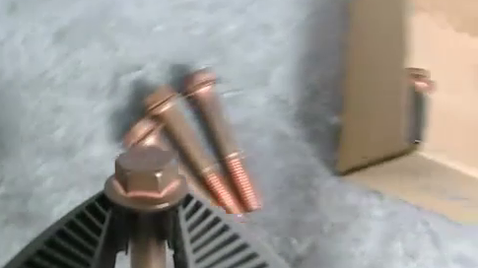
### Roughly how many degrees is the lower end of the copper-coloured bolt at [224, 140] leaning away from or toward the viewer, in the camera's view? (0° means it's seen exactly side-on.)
toward by 4 degrees

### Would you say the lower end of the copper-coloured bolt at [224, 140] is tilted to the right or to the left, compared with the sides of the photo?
right

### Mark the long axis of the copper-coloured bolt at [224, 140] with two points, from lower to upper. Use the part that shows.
[254, 210] and [195, 72]

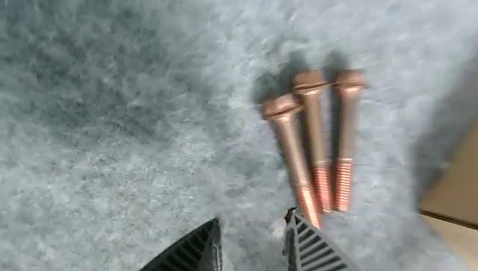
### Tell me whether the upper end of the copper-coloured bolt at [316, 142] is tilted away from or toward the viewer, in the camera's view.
toward

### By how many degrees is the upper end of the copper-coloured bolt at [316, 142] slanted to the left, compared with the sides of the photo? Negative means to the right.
7

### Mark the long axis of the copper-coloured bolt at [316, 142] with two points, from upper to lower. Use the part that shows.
[307, 71] and [325, 212]

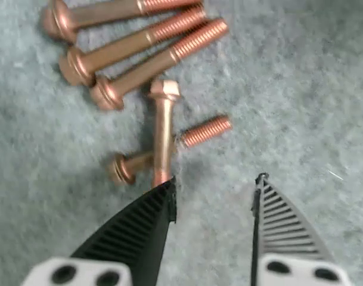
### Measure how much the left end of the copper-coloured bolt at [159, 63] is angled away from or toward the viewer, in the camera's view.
away by 7 degrees

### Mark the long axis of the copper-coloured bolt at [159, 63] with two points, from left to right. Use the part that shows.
[95, 103] and [225, 22]

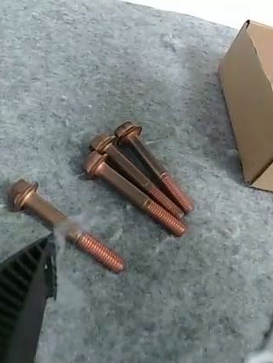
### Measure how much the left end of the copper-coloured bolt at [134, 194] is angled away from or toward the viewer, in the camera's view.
away by 2 degrees

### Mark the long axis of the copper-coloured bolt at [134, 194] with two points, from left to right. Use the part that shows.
[86, 157] and [183, 233]

